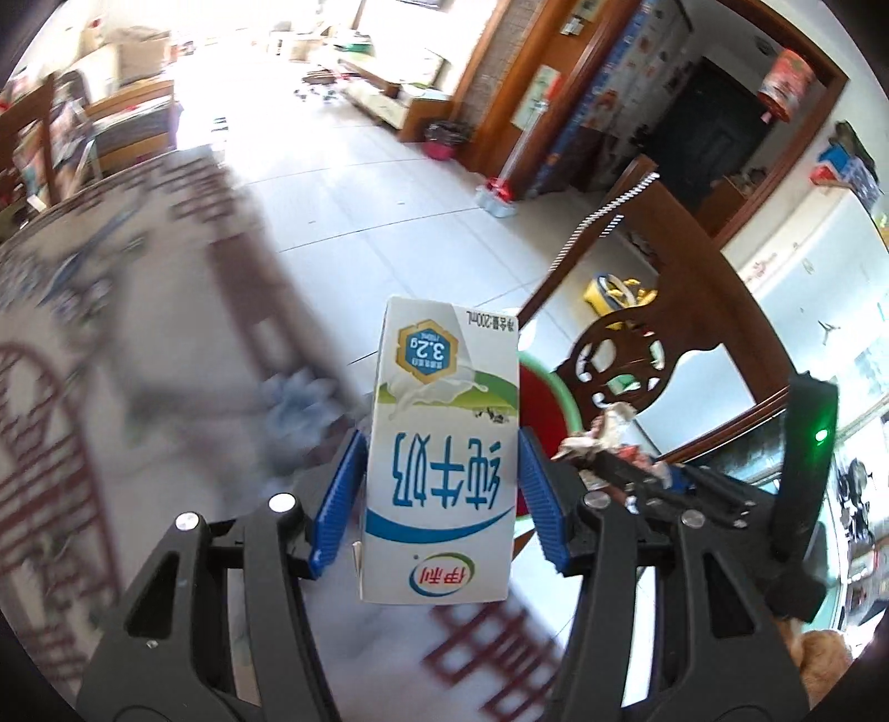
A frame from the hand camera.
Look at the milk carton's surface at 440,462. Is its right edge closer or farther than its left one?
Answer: farther
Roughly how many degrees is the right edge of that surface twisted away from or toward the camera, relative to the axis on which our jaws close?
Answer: 12 degrees away
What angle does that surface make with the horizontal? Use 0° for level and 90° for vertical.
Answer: 14 degrees
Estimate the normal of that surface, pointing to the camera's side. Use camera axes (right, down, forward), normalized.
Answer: (0.22, -0.30, -0.93)
